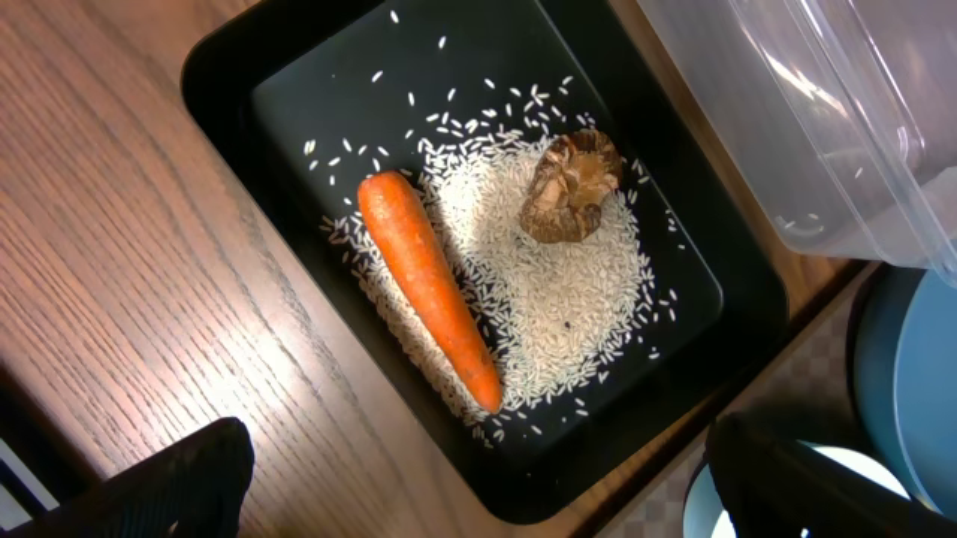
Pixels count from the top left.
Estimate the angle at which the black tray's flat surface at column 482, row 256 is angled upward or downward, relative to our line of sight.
downward by 1 degree

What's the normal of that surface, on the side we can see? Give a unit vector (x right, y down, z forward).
[0.12, 0.05, -0.99]

